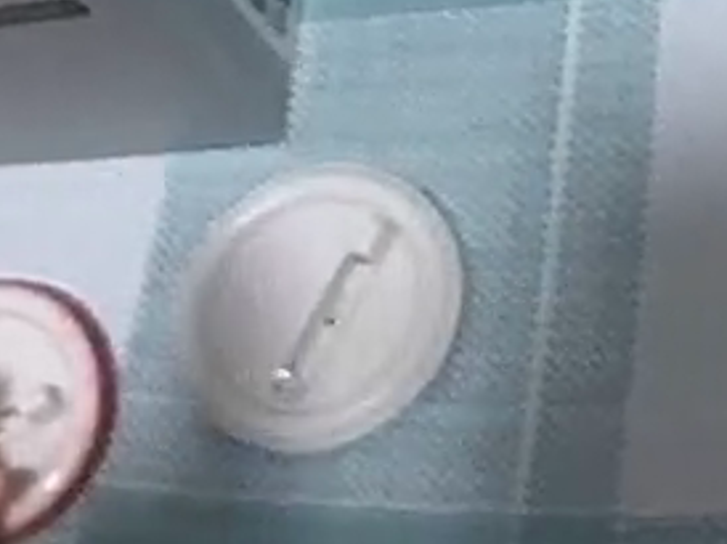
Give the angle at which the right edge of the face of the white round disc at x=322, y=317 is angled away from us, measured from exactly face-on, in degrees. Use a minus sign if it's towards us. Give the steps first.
Normal (right, down, forward): x=-0.39, y=-0.37, z=-0.85
Result: -26
